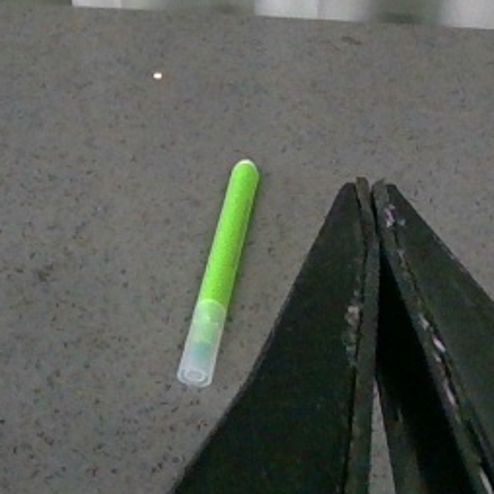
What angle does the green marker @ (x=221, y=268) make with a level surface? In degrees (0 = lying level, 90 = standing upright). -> 0°
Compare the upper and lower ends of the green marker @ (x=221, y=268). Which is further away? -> the upper end
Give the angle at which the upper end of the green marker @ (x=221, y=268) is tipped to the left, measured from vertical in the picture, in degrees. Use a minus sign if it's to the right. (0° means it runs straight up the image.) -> -14
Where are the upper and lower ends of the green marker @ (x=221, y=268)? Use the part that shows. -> (x=248, y=160) and (x=193, y=385)
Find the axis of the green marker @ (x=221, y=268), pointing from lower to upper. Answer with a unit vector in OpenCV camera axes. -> [0.16, -0.74, 0.66]
